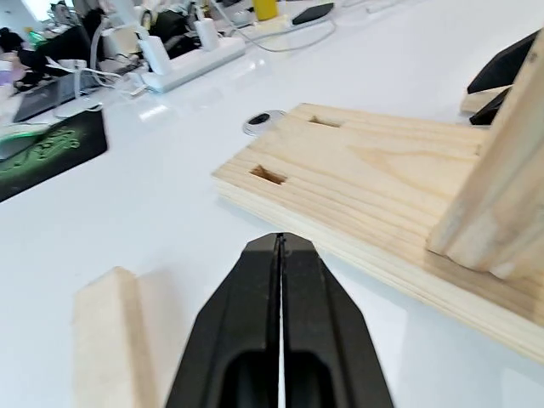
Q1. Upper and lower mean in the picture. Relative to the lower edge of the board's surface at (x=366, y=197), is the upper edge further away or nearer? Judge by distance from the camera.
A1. Further away.

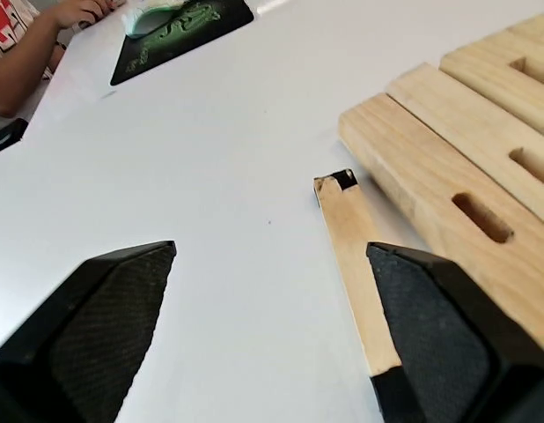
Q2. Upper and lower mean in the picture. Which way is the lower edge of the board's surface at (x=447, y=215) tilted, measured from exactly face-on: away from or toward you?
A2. Toward.

